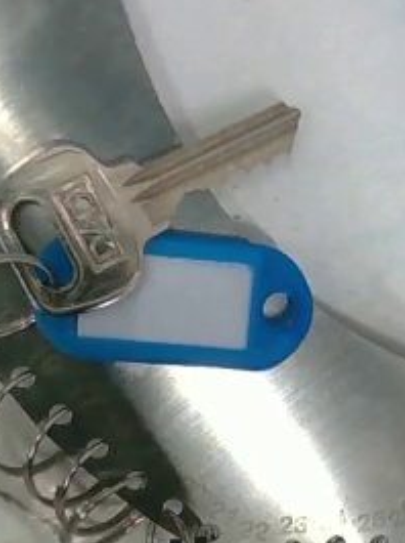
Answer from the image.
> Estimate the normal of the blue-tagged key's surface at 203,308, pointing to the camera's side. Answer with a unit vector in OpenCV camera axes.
[0.12, 0.12, -0.99]
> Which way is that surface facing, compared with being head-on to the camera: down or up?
Down
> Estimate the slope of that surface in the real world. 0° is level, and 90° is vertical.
7 degrees
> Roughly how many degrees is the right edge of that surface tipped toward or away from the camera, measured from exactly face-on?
7 degrees away
